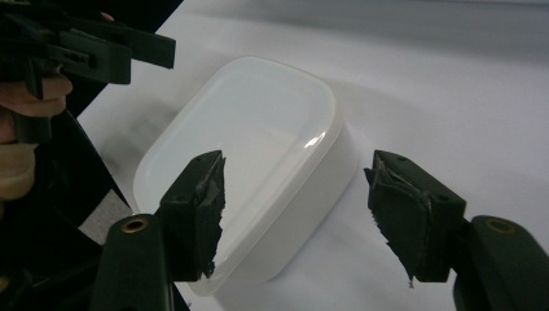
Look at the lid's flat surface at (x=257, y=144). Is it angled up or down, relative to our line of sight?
Up.

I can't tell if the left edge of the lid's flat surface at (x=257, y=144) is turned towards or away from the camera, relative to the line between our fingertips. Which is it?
Away.

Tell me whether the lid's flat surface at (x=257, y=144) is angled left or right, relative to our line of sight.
Left.

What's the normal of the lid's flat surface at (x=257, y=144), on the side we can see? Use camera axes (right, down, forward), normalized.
[-0.48, -0.43, -0.77]

